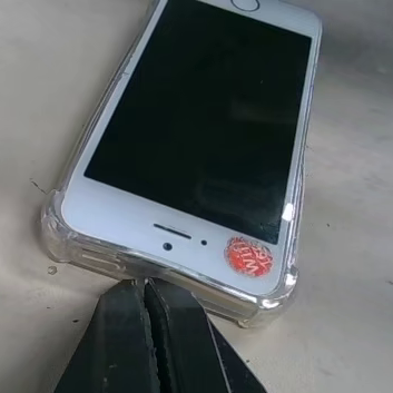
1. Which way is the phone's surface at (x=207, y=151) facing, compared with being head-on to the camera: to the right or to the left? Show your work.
Normal (right, down, forward): (0.34, -0.58, -0.74)
Result: to the right
